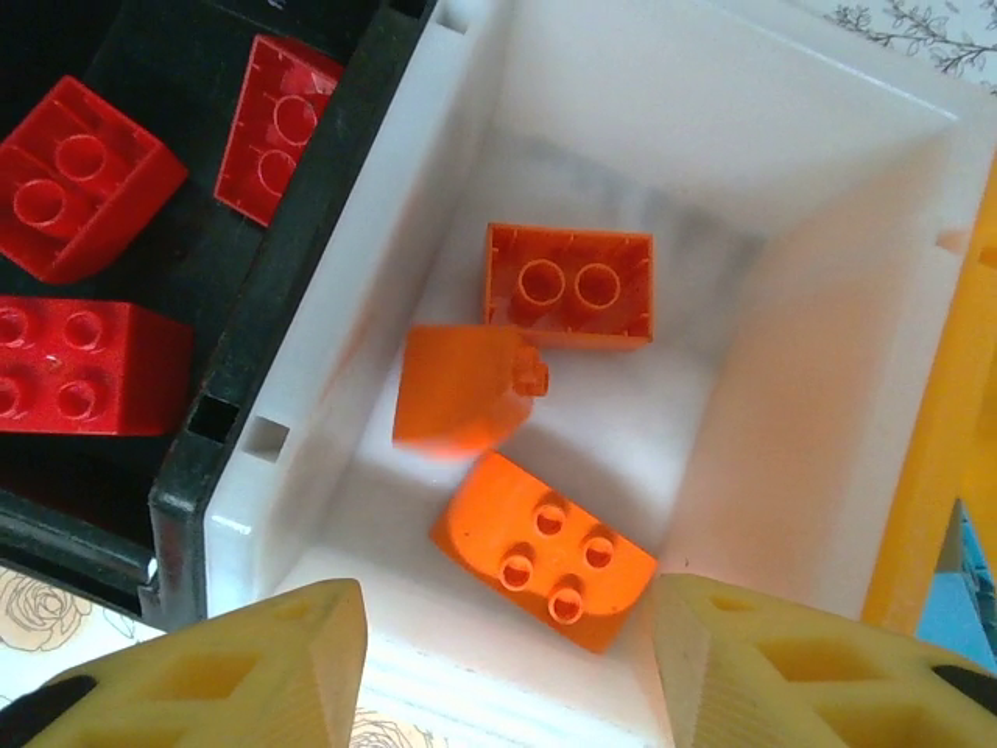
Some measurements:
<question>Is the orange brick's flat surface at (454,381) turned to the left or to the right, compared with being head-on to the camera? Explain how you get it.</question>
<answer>Normal (right, down, forward): (-0.34, -0.04, -0.94)
Result: Left</answer>
